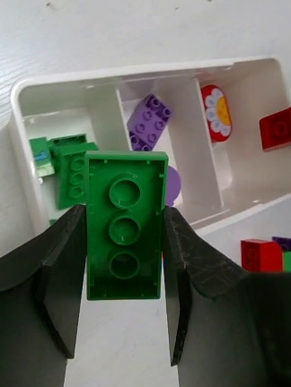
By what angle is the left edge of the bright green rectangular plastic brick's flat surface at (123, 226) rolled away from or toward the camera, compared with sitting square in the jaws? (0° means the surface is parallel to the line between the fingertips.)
toward by 5 deg
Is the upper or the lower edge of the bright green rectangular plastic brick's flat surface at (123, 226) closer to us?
upper
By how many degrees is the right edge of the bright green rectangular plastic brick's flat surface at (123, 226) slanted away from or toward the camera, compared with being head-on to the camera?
away by 2 deg
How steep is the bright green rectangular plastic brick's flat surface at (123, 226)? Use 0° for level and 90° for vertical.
31 deg
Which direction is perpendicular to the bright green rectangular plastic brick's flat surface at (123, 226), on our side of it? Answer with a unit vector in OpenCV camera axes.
x=0.10, y=0.32, z=-0.94
